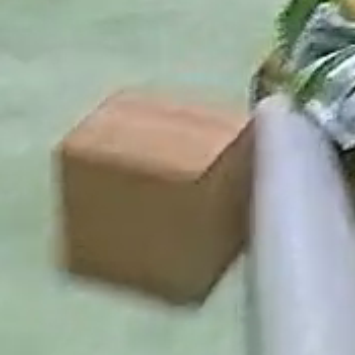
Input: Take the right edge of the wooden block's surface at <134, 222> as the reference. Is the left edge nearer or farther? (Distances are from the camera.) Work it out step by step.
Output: Normal (right, down, forward): [-0.41, 0.28, -0.87]
Result: farther
